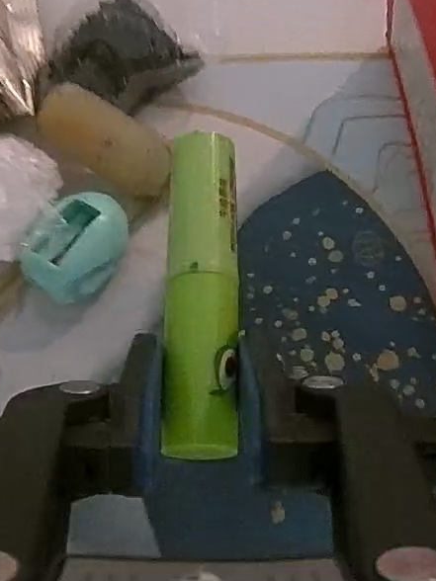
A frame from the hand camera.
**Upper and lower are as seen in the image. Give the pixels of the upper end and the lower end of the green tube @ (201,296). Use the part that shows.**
(203,131) and (199,461)

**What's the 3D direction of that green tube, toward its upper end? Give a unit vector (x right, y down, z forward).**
x=0.00, y=-0.85, z=0.53

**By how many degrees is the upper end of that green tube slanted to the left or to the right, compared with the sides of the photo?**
to the right by 1 degree

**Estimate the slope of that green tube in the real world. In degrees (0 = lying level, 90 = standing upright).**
8 degrees

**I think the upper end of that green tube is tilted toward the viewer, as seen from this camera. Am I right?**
no

